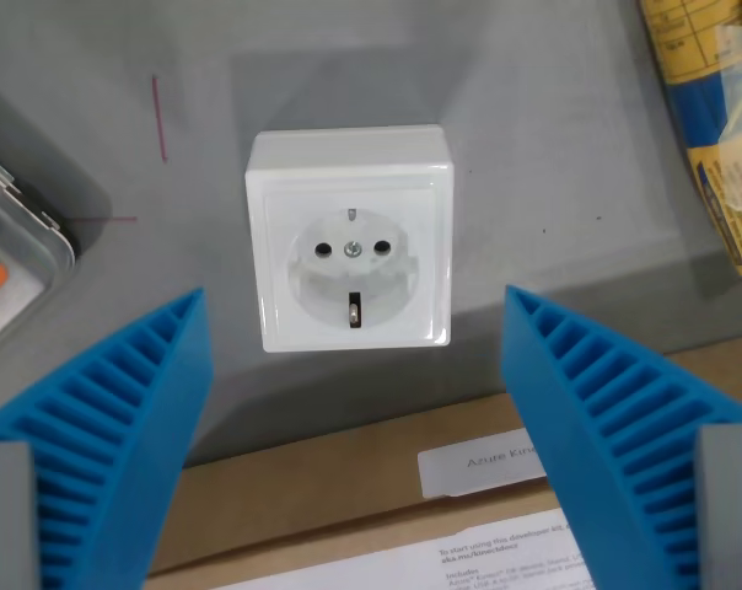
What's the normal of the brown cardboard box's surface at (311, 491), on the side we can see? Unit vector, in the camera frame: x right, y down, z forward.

[-0.27, -0.89, -0.36]

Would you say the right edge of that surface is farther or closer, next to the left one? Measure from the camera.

Closer.

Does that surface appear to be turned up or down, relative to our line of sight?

Up.

